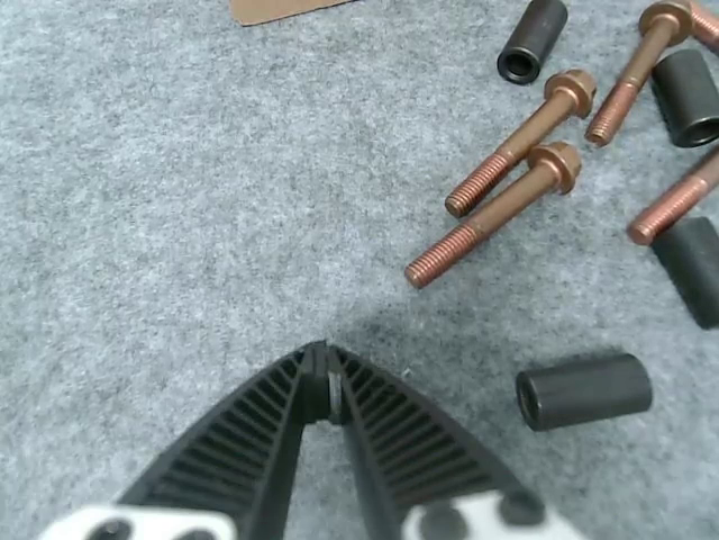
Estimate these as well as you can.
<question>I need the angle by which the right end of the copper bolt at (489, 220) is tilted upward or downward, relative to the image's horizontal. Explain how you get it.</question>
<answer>Ends: right (577, 151); left (409, 281)
Result: 38 degrees up</answer>
